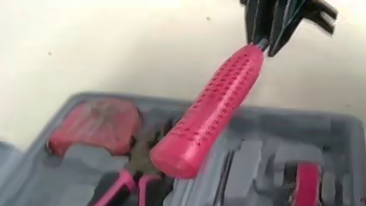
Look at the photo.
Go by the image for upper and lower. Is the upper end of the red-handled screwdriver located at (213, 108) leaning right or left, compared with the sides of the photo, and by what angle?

35 degrees right.

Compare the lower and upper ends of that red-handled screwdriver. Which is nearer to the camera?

Lower.

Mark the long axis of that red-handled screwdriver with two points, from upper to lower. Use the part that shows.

(261, 40) and (166, 175)

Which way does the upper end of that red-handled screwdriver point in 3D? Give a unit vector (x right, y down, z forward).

x=0.50, y=-0.63, z=0.60

